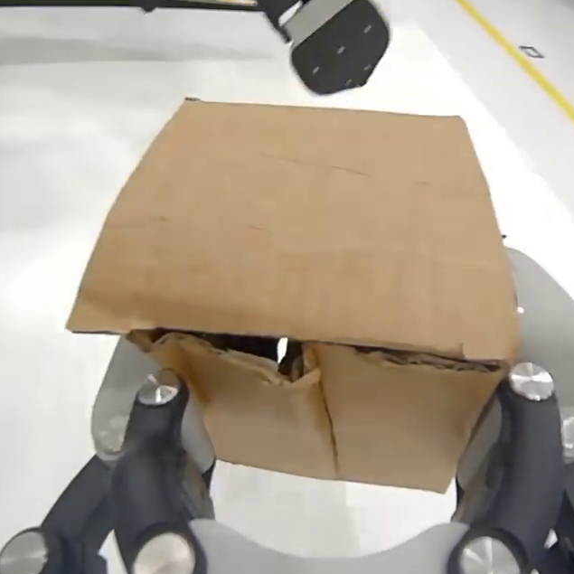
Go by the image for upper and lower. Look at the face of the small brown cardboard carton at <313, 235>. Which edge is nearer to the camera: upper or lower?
the lower edge
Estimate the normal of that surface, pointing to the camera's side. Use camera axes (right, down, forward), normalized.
x=-0.09, y=-0.59, z=-0.81
